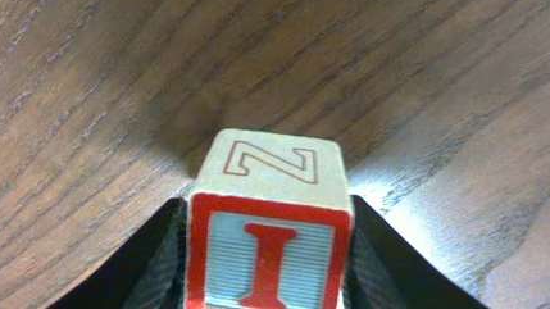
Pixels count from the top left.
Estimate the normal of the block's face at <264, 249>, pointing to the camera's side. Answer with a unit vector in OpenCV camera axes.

x=-0.03, y=0.38, z=-0.92

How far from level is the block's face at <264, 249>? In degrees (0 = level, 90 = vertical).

3 deg

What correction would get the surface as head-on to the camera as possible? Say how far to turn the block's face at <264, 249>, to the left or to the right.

Turn it 4 deg to the right

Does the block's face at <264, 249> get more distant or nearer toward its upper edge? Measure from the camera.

Nearer

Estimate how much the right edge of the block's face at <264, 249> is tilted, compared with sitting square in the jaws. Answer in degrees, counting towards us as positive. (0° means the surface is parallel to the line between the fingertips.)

3

